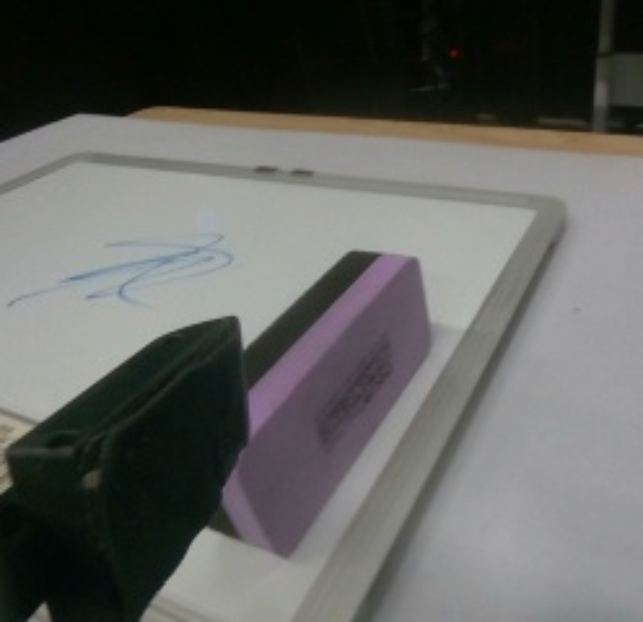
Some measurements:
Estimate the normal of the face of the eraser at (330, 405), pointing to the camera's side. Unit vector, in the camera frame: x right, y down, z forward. [0.80, 0.16, -0.58]
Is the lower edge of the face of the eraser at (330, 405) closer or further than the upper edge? Further
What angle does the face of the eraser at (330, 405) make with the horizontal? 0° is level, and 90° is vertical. 87 deg
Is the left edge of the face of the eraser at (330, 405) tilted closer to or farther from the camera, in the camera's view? Closer
